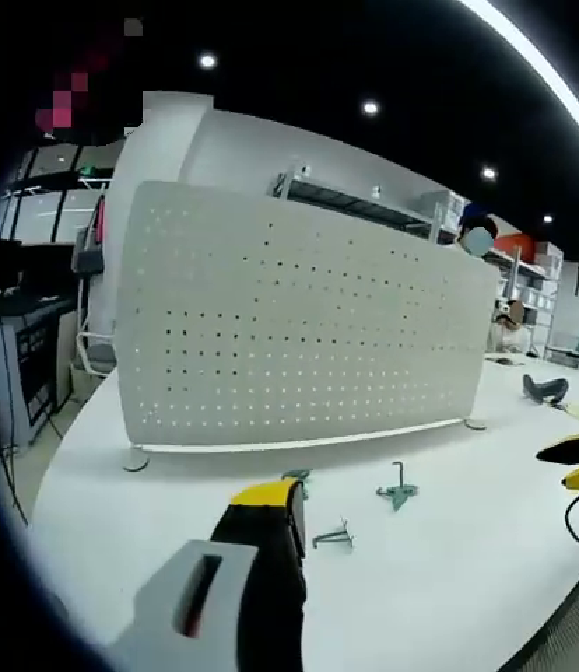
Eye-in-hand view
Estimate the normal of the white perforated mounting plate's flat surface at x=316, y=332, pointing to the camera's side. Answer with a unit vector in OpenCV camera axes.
(0.23, 0.20, -0.95)
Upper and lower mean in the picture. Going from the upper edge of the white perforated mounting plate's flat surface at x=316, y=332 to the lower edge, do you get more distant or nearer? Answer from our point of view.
More distant
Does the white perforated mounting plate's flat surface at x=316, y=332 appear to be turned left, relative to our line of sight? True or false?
False
